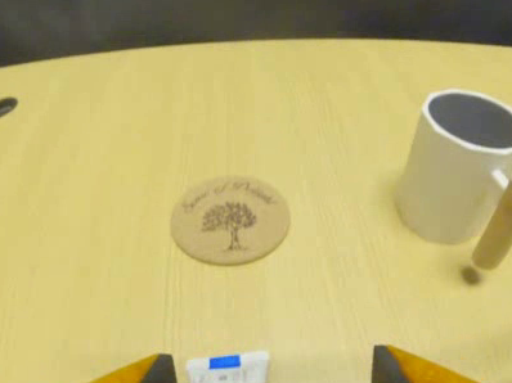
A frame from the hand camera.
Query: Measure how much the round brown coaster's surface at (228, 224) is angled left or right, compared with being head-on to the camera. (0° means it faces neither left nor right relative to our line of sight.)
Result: Left by 3°.
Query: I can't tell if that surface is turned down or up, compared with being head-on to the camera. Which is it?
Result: Up.
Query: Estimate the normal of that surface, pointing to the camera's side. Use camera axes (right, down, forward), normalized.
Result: [0.01, -0.69, -0.72]
